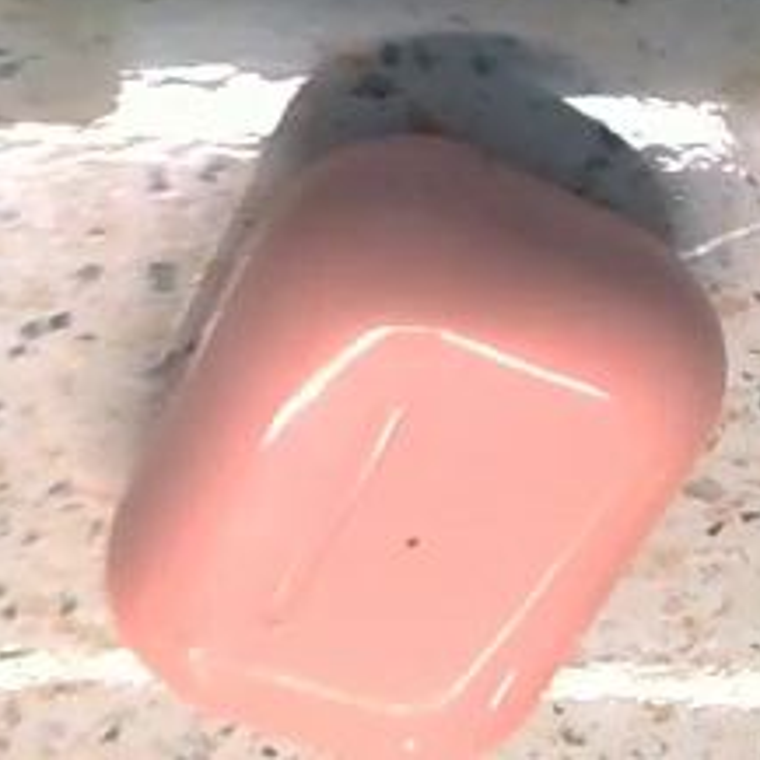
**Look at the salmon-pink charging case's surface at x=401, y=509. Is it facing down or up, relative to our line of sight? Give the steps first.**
Normal (right, down, forward): (-0.01, 0.56, -0.83)
Result: Down.

